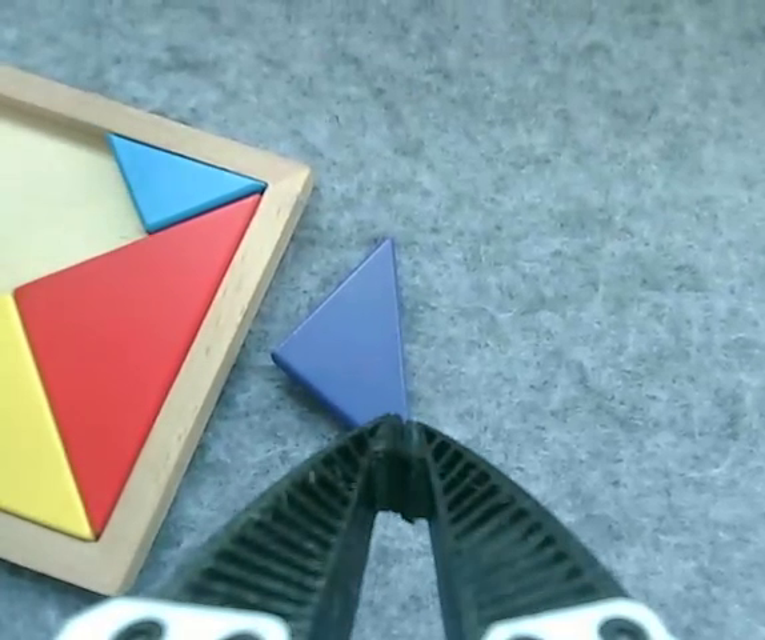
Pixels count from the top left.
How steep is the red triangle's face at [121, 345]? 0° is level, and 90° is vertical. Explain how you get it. Normal (right, down, forward): x=-0.01, y=-0.29, z=-0.96
Up: x=-0.02, y=-0.30, z=-0.95
Result: 1 degree
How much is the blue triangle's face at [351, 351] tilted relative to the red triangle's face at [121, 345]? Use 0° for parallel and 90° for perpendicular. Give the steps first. Normal (right, down, forward): x=0.03, y=-0.29, z=-0.96
Other normal: x=-0.01, y=-0.29, z=-0.96
Result: 2 degrees
